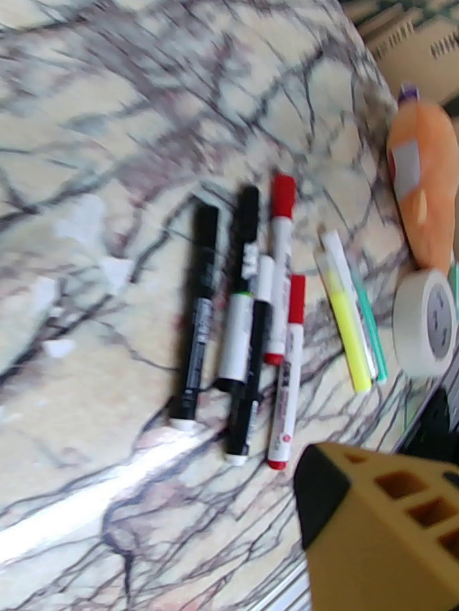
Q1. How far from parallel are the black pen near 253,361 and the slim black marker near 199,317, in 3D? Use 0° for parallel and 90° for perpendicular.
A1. 5 degrees

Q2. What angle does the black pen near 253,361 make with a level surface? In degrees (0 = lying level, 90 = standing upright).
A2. 1 degree

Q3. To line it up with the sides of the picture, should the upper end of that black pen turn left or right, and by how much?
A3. turn it 11 degrees left

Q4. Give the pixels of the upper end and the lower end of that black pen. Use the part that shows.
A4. 269,256 and 231,464

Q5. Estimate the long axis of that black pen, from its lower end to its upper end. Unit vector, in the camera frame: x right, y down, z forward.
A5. [0.16, -0.96, 0.22]

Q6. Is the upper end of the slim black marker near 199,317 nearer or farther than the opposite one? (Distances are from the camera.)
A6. farther

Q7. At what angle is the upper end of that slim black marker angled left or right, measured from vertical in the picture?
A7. 6 degrees right

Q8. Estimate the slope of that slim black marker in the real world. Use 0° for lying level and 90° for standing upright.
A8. 3 degrees

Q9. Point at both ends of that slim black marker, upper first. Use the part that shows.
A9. 208,204 and 184,429

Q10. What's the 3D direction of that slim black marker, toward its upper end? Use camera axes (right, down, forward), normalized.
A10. [0.07, -0.97, 0.25]

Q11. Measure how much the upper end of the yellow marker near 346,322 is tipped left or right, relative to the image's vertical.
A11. 17 degrees left

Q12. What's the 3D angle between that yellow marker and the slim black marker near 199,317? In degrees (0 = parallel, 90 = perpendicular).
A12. 36 degrees

